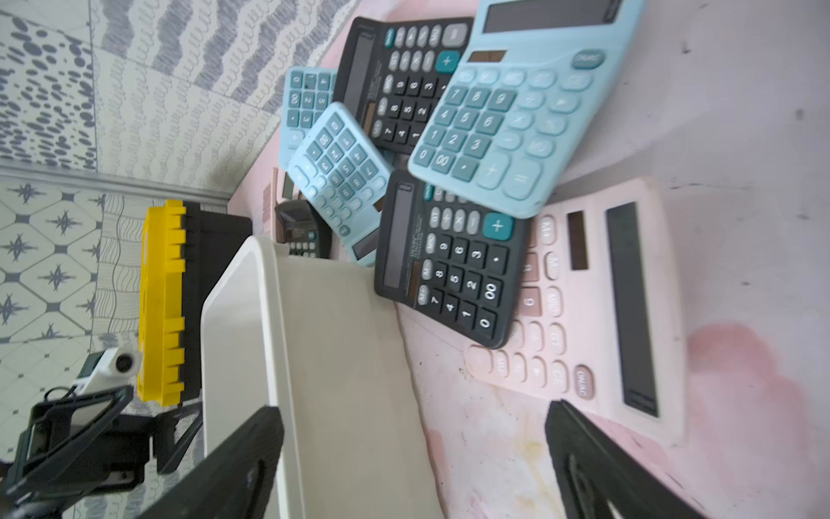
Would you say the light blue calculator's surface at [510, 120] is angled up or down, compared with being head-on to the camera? up
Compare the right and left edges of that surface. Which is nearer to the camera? right
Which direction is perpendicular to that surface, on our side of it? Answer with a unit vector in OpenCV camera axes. x=-0.56, y=-0.26, z=-0.79
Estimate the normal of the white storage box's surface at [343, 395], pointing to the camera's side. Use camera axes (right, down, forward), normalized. x=0.79, y=-0.41, z=-0.46
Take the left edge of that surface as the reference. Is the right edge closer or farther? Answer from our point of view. farther
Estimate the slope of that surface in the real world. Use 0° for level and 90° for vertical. 79 degrees
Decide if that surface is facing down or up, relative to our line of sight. up
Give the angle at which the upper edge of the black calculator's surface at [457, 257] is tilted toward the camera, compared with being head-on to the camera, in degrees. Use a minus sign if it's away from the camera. -3
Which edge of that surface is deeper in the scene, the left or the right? left
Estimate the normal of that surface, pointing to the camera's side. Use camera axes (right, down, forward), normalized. x=-0.72, y=-0.04, z=-0.69
